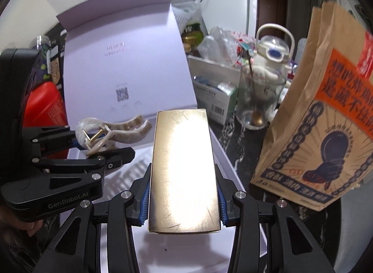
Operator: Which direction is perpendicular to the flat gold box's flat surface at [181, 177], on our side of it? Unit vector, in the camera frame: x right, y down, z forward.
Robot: (-0.08, -0.56, -0.82)
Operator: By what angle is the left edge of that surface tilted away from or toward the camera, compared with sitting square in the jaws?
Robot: away by 5 degrees
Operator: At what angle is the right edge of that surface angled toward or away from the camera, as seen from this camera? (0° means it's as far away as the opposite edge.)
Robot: toward by 6 degrees
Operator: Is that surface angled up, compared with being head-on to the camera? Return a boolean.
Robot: true
